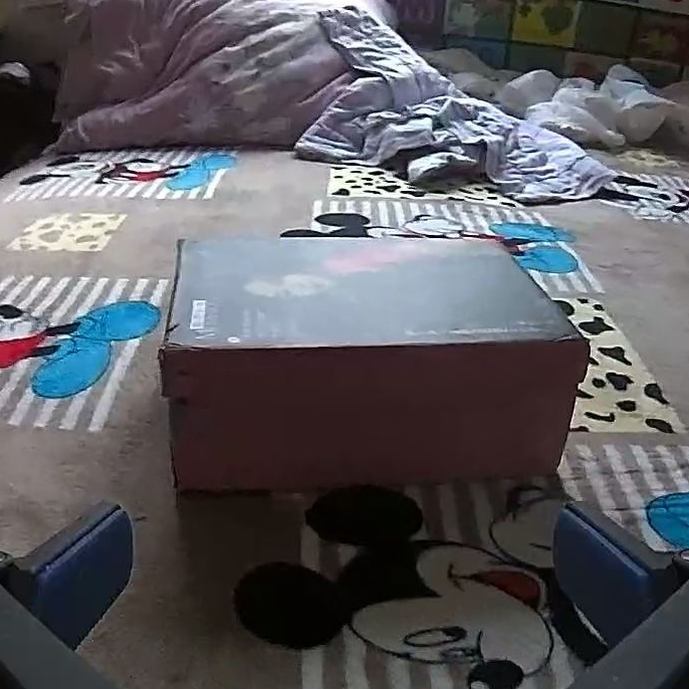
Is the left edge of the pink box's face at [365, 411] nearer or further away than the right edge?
Nearer.
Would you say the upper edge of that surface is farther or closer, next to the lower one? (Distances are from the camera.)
Closer.
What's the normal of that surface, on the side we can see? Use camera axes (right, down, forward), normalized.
(0.16, 0.45, -0.88)
